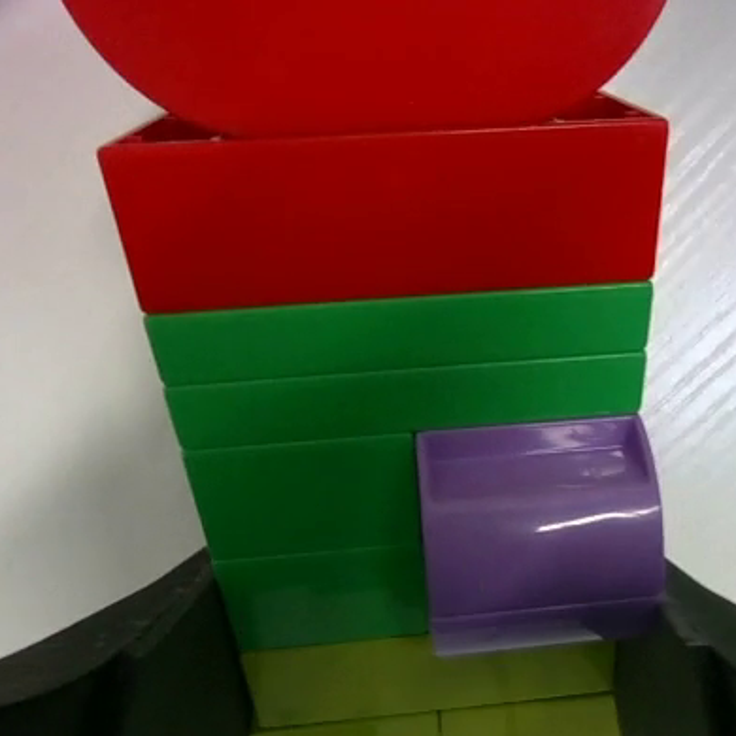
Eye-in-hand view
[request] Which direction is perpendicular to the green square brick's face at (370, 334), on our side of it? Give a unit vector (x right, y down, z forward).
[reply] [-0.03, 0.41, -0.91]
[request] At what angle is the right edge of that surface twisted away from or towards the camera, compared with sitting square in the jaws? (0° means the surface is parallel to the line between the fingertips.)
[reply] 5° away.
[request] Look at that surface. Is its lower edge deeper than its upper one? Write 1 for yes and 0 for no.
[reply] 1
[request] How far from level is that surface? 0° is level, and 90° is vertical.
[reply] 15°.
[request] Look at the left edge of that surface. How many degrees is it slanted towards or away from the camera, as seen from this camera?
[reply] 2° away.
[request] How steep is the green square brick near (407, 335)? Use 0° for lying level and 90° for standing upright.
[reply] 2°.
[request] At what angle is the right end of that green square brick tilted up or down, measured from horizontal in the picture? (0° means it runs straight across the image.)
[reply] 4° up.
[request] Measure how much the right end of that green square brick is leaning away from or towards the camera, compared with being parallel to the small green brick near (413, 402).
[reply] 0°.
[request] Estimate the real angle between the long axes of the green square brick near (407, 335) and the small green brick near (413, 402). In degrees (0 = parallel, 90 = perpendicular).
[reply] 1°.
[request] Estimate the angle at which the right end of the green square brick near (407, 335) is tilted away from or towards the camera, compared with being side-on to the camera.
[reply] 1° towards.
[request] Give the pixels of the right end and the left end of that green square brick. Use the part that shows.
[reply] (652, 316) and (150, 355)
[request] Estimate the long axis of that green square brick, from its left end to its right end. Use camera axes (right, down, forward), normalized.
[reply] [0.99, -0.09, -0.07]
